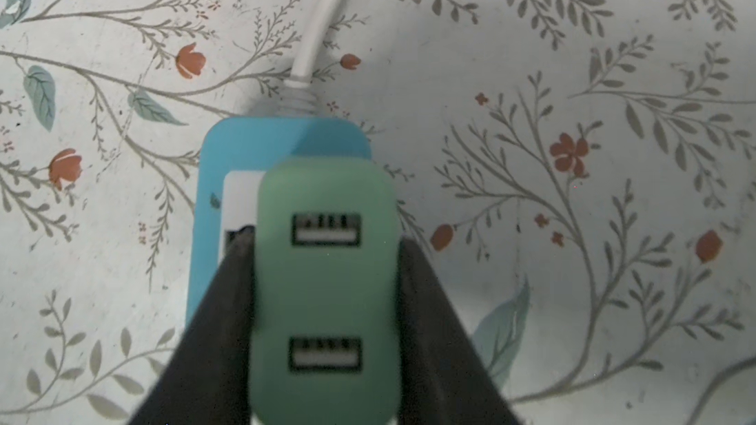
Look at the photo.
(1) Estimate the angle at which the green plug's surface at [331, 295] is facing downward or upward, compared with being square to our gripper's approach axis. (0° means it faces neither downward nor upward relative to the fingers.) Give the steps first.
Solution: Normal (right, down, forward): (0.09, 0.12, -0.99)
Fingers: (-0.09, -0.76, 0.64)
Result: up by 43 deg
